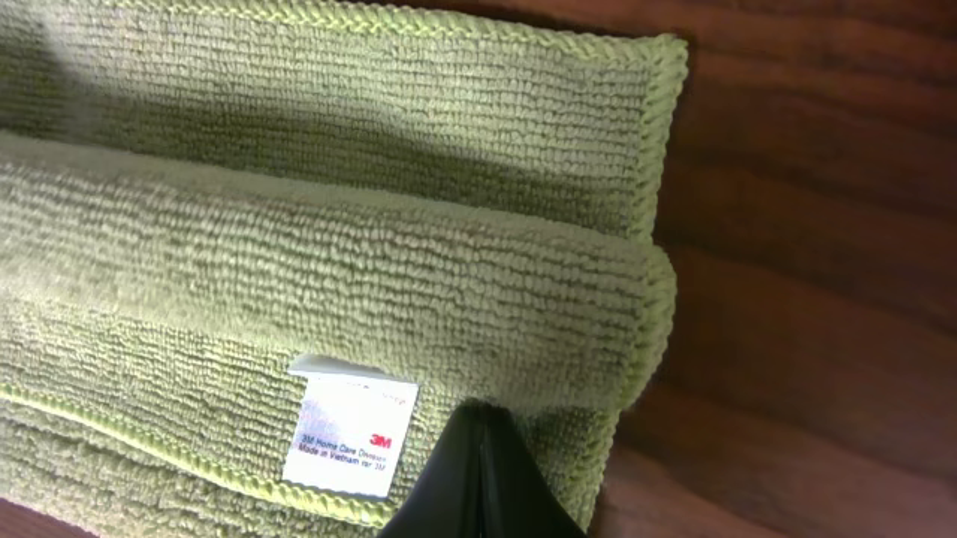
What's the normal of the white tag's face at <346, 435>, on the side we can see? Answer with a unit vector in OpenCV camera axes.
x=-0.22, y=0.14, z=-0.96
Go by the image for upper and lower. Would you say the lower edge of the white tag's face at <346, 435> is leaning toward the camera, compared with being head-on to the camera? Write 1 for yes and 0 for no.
0
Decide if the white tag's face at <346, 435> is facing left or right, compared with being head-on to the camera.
Left.
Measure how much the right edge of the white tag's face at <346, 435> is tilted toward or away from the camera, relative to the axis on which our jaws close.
Toward by 13 deg.
